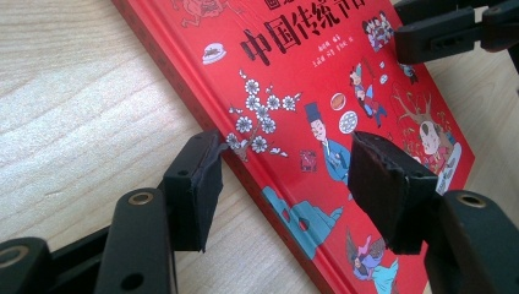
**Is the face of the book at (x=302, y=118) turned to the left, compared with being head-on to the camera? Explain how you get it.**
Normal (right, down, forward): (0.50, -0.20, -0.84)
Result: no

